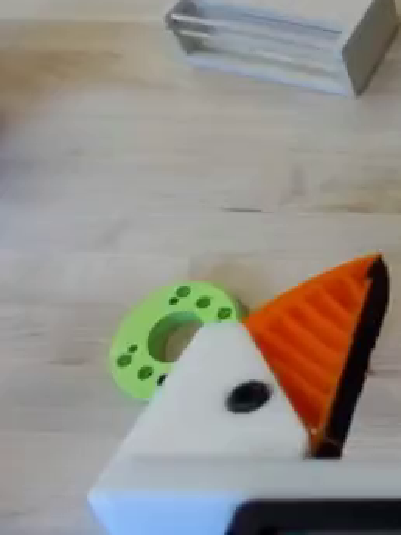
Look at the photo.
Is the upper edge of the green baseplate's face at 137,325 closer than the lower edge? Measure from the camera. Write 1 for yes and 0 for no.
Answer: 0
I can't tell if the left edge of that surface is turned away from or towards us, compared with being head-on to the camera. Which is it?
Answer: away
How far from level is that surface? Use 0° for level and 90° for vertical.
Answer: 0°
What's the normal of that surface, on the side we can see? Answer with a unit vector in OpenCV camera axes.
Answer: [-0.42, -0.47, -0.78]
